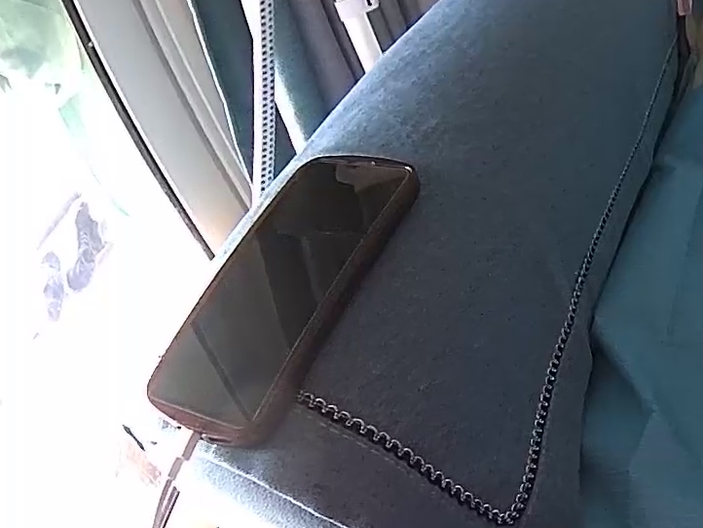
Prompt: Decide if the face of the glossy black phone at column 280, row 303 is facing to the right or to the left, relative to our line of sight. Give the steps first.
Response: Normal (right, down, forward): [-0.28, -0.70, -0.66]
Result: Left.

